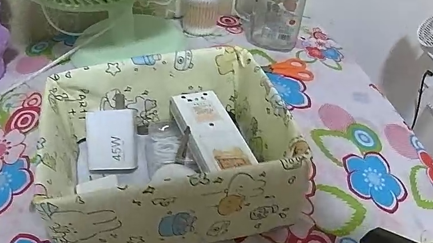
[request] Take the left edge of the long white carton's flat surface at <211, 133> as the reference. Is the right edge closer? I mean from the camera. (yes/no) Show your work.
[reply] Normal (right, down, forward): [0.12, -0.74, -0.66]
Result: no
